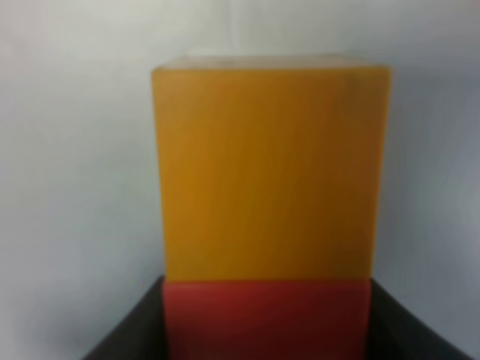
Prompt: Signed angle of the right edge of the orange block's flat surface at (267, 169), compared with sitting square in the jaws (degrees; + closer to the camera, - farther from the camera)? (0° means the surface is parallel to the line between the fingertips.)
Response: 2

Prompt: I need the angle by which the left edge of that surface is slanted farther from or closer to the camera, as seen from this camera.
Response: 3 deg closer

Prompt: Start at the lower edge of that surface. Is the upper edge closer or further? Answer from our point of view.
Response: closer

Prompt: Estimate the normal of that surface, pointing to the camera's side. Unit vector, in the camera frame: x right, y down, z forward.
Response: x=0.00, y=0.32, z=-0.95

